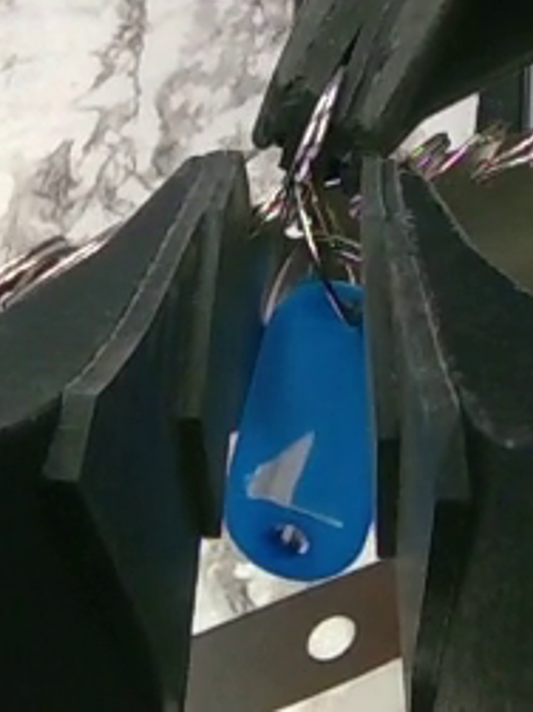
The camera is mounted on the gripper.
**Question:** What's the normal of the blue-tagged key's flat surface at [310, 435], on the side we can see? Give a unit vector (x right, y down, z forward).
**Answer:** [-0.20, 0.10, -0.97]

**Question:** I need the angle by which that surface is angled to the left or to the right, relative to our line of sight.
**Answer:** To the left by 9 deg.

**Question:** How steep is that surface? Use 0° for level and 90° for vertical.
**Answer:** 41 deg.

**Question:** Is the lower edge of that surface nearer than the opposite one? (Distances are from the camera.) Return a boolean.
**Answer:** False

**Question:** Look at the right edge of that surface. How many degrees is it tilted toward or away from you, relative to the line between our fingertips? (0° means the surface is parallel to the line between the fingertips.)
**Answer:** Toward me by 7 deg.

